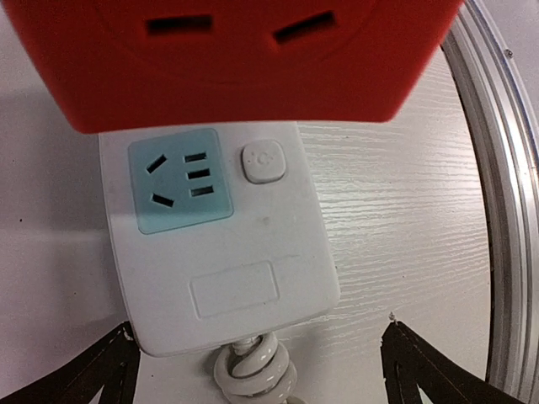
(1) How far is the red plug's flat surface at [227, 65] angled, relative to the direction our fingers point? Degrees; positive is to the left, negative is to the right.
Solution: -5
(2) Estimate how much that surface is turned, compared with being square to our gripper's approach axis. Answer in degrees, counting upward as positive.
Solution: -40
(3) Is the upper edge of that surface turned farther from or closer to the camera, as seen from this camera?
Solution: closer to the camera
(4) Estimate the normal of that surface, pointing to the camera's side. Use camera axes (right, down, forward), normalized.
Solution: [0.07, 0.91, -0.40]
